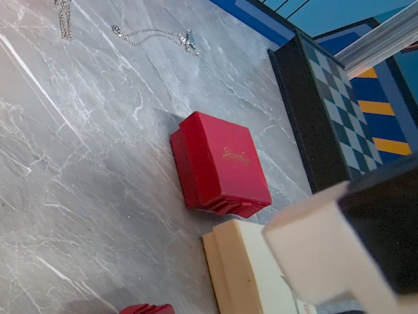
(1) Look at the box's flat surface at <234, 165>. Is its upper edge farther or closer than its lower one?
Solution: Farther.
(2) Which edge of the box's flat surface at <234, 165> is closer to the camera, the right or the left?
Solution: Left.
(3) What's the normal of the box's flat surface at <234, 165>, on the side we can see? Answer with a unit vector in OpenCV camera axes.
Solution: x=0.77, y=-0.46, z=-0.43
